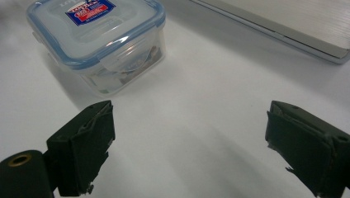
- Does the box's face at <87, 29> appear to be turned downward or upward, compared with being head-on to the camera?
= upward
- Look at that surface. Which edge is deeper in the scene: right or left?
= the left edge
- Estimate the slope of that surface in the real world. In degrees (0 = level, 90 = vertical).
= 2°
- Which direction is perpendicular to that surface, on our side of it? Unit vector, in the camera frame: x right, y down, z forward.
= x=-0.08, y=-0.50, z=-0.86
